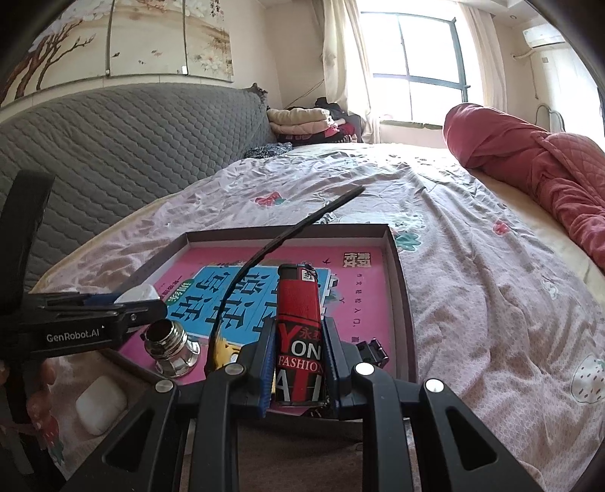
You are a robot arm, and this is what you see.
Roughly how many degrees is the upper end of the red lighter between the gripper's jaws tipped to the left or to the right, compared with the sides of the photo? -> 1 degree left
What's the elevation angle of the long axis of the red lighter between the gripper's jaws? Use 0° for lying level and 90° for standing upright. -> 18 degrees
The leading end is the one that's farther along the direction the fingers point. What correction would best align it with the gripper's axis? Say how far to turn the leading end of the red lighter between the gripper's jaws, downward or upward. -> turn it 38 degrees down
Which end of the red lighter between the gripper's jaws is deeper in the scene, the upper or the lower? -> upper
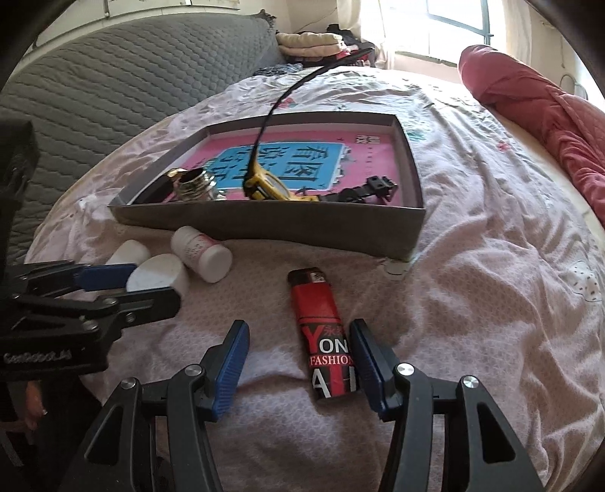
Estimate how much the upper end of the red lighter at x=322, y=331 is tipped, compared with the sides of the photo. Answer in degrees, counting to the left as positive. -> 15
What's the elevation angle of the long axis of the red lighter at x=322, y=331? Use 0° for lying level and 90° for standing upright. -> 0 degrees
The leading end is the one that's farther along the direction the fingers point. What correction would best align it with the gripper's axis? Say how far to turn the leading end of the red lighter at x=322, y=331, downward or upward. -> turn it 36 degrees down
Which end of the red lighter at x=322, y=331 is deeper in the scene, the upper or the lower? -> upper
